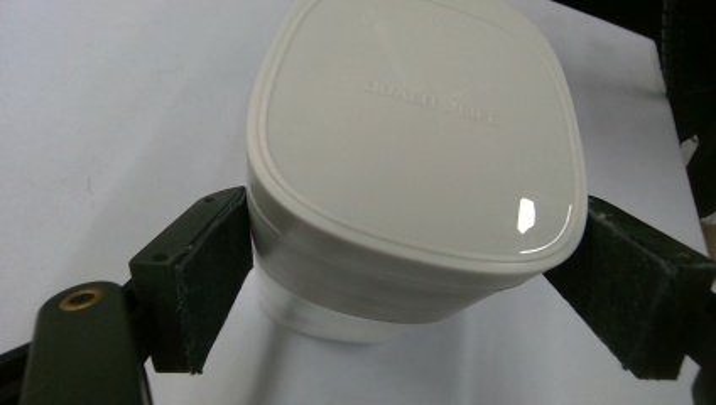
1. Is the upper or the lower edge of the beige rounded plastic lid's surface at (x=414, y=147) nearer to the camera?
lower
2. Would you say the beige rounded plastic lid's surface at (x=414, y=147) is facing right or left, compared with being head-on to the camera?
right
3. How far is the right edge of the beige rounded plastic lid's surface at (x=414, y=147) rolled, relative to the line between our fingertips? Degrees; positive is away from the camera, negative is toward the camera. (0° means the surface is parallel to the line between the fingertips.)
10
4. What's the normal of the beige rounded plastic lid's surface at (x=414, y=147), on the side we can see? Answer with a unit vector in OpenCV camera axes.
(0.17, -0.40, -0.90)
